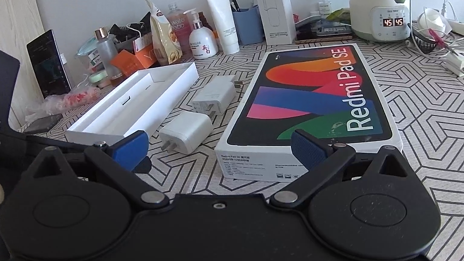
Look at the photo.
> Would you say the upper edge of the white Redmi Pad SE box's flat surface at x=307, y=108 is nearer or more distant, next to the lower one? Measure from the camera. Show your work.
Normal (right, down, forward): [-0.24, -0.78, -0.58]
Result: more distant
